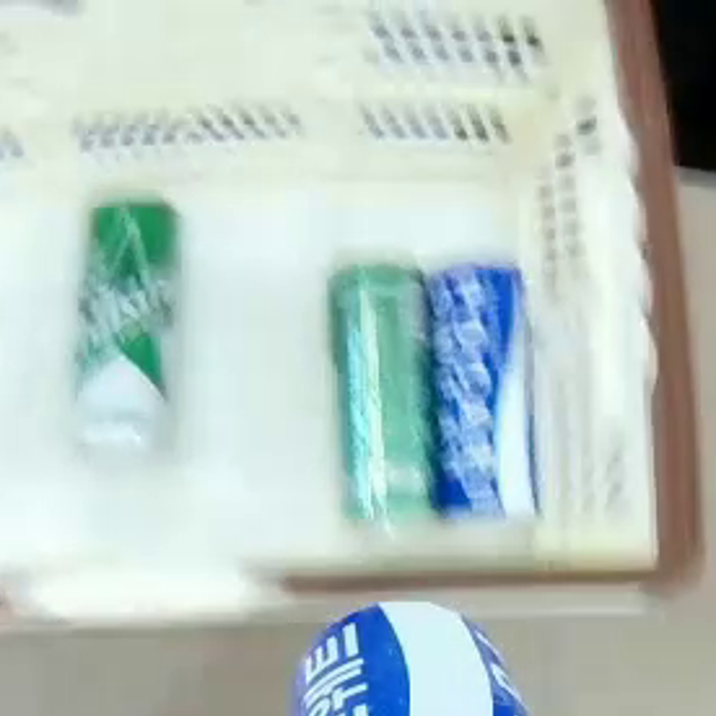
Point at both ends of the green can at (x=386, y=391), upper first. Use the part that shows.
(x=379, y=263) and (x=393, y=520)
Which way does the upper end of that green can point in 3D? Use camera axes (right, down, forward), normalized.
(-0.05, -0.96, 0.27)
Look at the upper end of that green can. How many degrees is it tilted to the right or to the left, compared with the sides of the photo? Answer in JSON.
{"direction": "left", "degrees": 3}
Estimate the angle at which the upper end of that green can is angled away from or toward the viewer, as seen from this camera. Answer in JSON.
{"direction": "away", "degrees": 14}
